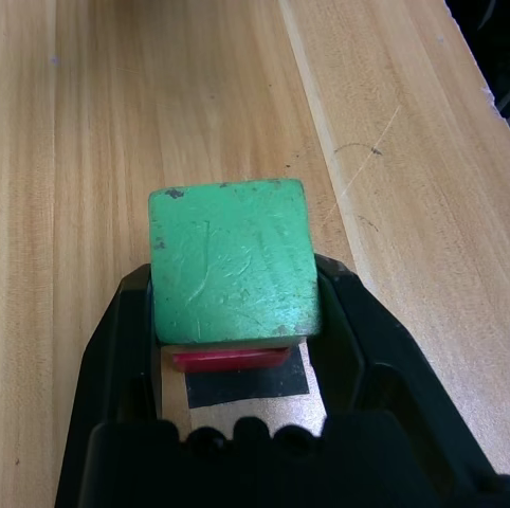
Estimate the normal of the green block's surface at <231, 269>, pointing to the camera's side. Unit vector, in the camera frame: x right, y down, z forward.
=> [0.11, -0.26, -0.96]
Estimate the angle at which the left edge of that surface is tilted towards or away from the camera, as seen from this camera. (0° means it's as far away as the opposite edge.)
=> Towards the camera by 3°.
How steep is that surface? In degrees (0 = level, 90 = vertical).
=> 6°.
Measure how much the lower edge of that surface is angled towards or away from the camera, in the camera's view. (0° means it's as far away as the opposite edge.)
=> Towards the camera by 13°.
